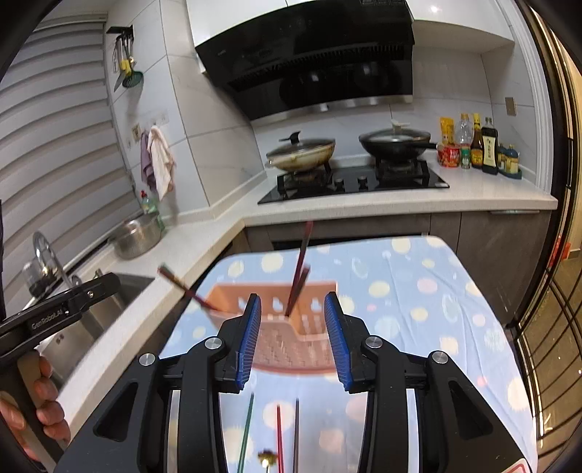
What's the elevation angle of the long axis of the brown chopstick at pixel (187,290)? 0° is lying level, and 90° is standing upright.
66 degrees.

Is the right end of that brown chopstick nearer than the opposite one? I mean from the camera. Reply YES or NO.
NO

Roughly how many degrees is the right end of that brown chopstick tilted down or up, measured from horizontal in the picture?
39 degrees down.

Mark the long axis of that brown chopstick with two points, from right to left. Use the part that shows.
(216,313) and (159,266)

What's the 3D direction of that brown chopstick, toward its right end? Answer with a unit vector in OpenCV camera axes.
[0.59, 0.68, 0.43]

